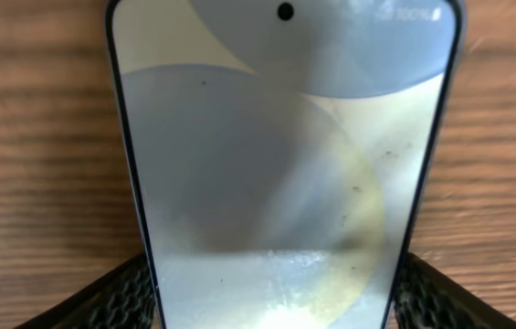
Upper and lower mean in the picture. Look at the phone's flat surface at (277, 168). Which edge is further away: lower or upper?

The lower edge.

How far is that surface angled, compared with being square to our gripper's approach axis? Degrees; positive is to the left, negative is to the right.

-2

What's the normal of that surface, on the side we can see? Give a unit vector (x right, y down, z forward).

x=0.01, y=0.38, z=-0.92

